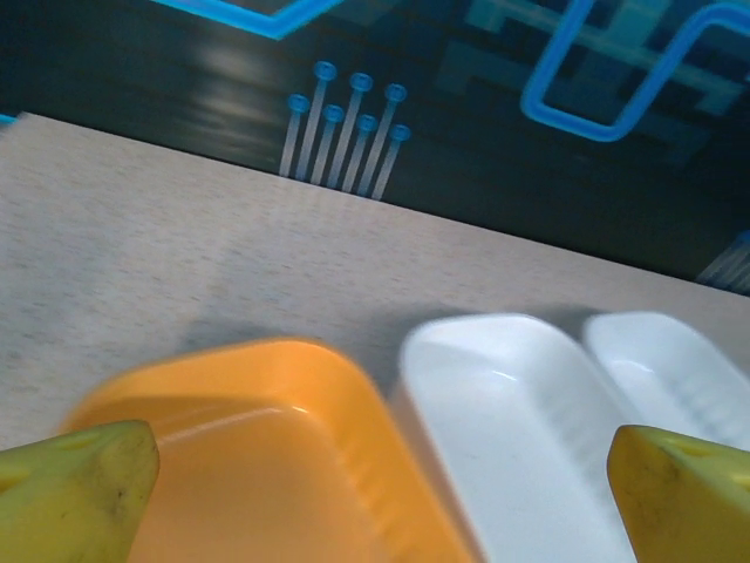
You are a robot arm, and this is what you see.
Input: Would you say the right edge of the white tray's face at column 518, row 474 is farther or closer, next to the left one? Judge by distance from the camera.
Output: Farther.
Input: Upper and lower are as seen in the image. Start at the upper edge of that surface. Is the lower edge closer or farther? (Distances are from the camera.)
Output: Closer.
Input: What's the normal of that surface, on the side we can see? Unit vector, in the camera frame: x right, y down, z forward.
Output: (0.30, -0.69, -0.66)
